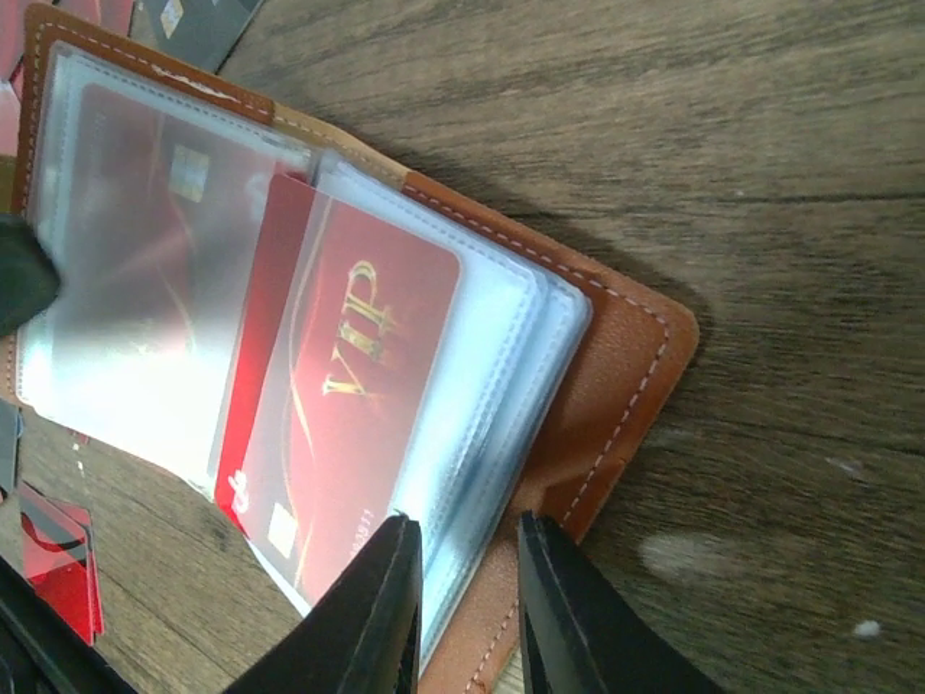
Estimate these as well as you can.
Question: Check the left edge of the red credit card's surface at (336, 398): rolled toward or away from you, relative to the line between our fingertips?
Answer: away

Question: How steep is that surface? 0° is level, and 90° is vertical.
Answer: 2 deg

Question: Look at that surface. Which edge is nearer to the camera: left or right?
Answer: right

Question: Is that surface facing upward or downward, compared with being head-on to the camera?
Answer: down

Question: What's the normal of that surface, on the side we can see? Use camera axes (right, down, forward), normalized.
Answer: x=-0.59, y=0.11, z=-0.80

